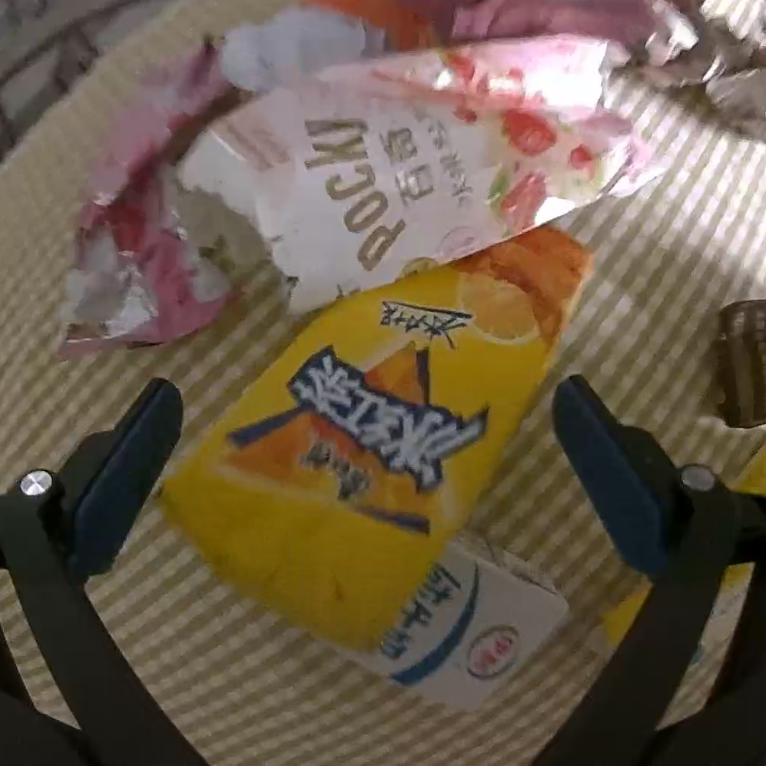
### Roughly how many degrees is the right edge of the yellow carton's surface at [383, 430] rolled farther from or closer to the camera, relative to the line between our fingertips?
farther by 5 deg

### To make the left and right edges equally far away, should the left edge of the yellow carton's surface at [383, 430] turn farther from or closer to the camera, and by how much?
turn it farther from the camera by 7 deg

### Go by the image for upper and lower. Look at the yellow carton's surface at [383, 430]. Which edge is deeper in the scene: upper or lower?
upper

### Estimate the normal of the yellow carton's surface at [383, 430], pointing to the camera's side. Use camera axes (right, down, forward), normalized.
(0.12, -0.38, -0.92)

